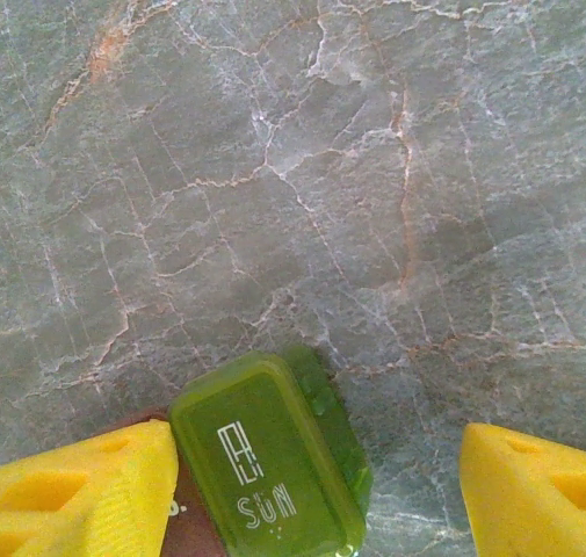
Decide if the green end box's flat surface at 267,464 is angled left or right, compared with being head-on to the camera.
left

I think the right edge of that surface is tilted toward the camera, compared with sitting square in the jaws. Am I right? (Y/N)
Y

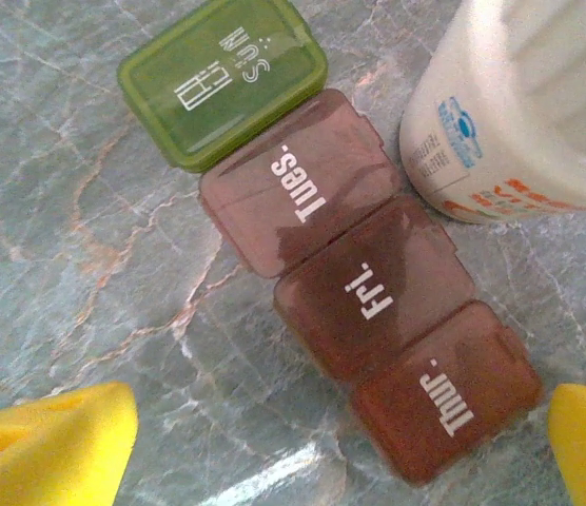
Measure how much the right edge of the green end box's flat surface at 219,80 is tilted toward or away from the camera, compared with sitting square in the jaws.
0 degrees

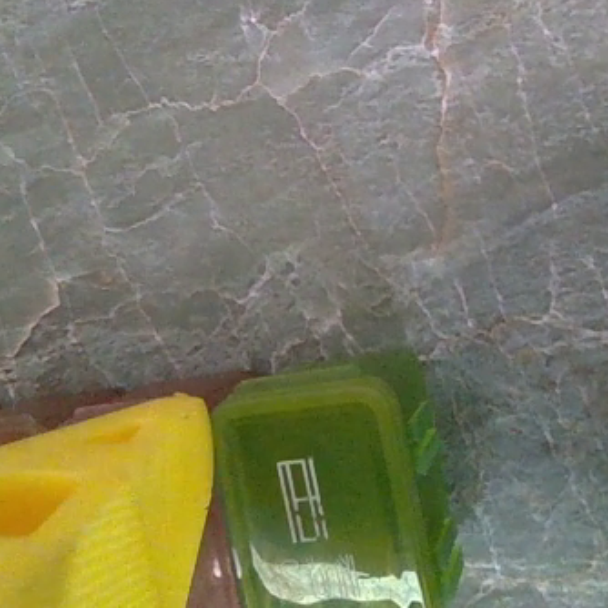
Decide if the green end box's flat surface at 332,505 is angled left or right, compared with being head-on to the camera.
left

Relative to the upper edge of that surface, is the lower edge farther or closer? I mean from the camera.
farther

